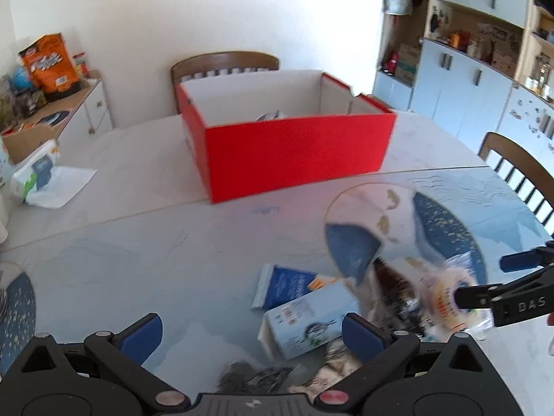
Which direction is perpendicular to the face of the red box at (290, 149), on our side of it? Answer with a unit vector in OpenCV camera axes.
(0.39, 0.68, -0.63)

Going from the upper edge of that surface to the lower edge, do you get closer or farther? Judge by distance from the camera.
Farther.

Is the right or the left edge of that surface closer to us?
Left.

